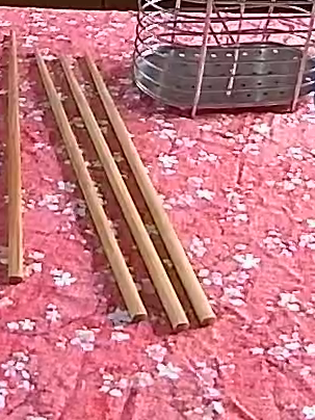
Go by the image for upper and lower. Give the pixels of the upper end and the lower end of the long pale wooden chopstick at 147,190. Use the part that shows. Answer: 87,54 and 209,323
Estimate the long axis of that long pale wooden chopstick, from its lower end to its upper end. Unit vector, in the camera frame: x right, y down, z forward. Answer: x=-0.30, y=-0.67, z=0.68
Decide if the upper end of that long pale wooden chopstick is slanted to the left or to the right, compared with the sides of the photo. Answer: Left
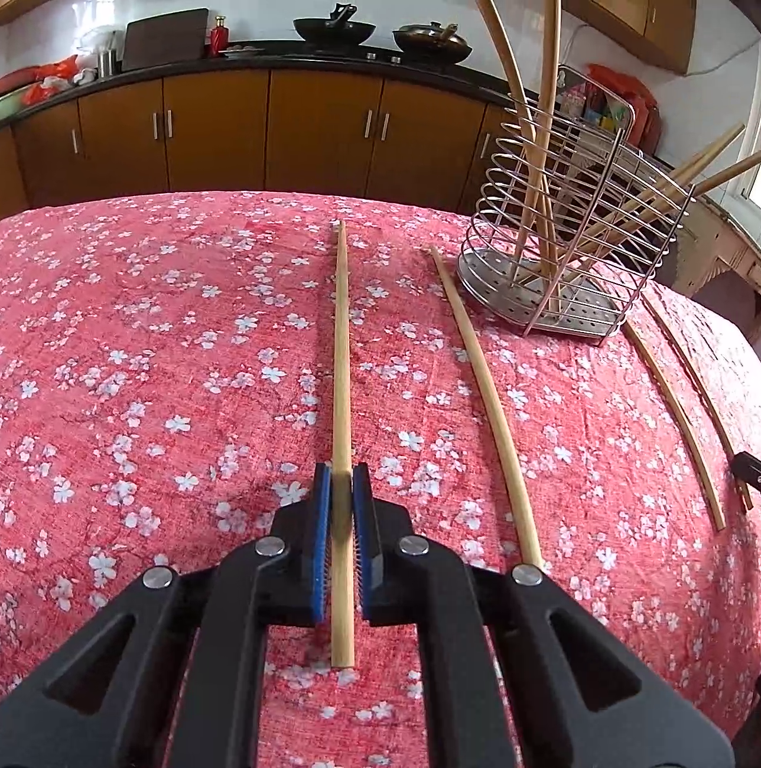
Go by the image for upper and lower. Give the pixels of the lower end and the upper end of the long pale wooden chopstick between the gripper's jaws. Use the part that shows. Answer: 342,667 and 342,220
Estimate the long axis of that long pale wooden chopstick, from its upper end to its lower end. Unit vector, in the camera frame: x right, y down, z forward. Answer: x=0.07, y=0.78, z=-0.63
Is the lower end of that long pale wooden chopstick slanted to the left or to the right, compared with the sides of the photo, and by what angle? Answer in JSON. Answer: {"direction": "none", "degrees": 0}
